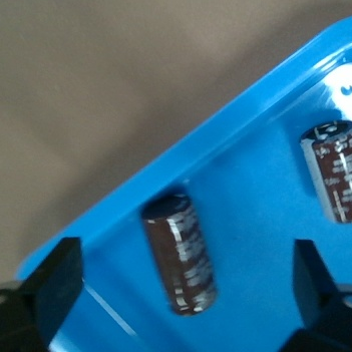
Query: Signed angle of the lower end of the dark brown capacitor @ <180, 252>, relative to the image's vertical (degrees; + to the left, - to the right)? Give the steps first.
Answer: Ends: lower <200, 312>; upper <162, 197>
Result: -18
